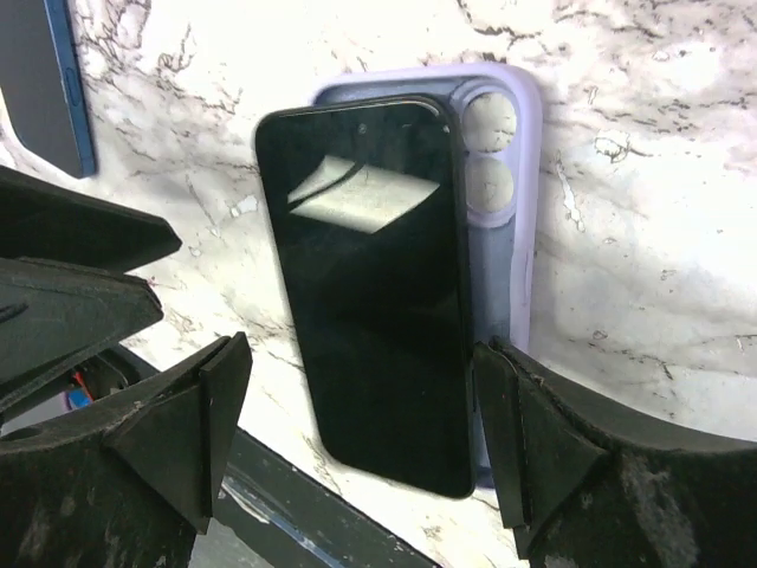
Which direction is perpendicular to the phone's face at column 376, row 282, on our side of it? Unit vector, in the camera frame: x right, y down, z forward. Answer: x=-0.47, y=0.38, z=-0.80
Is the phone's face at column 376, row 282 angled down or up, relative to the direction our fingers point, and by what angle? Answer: up by 25 degrees
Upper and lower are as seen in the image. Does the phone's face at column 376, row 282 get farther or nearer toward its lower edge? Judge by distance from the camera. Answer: farther
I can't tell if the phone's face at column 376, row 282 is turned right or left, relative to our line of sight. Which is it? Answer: left
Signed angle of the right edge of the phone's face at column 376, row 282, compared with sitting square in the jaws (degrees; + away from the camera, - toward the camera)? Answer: -27
